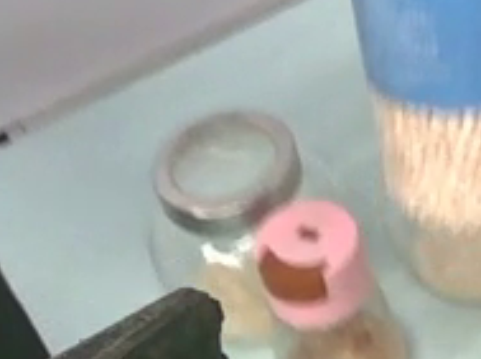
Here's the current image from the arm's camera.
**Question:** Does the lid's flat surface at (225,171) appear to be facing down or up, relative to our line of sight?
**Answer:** Up.

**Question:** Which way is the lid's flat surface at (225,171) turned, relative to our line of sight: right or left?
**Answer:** Left.

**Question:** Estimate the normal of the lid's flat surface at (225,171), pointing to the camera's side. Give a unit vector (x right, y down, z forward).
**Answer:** x=-0.26, y=-0.67, z=-0.70

